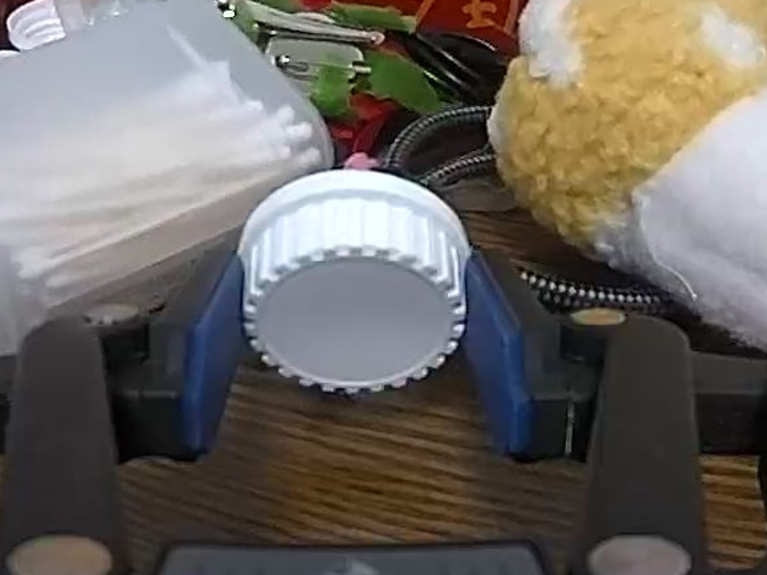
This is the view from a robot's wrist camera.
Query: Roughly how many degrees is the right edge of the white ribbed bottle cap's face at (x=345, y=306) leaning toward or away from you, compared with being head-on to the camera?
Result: 1° away from me.
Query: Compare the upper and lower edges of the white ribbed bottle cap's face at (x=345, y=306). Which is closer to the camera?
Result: The upper edge.
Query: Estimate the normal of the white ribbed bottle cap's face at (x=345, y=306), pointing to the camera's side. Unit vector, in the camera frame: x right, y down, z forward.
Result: (0.05, 0.59, -0.81)
